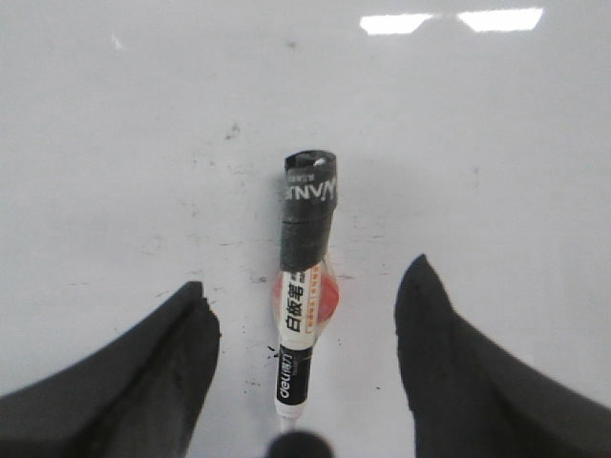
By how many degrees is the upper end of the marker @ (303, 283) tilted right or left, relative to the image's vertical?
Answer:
6 degrees right
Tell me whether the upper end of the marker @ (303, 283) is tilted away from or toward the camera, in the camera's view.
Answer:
toward the camera
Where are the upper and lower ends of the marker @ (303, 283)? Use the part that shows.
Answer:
(317, 150) and (287, 432)
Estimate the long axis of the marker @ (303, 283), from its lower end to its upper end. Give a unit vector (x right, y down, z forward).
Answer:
x=0.09, y=-0.92, z=-0.38
